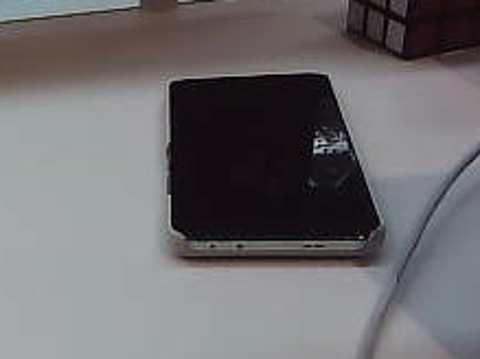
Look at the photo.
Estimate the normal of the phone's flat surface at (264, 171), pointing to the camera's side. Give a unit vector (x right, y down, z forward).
(0.04, -0.88, -0.47)

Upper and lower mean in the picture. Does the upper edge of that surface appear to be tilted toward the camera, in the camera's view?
no

